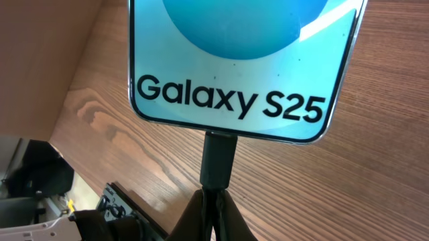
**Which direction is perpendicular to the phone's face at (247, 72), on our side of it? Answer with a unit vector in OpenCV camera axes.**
[-0.06, 0.30, -0.95]

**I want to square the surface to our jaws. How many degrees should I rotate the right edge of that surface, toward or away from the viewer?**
turn it 4 degrees away from the viewer

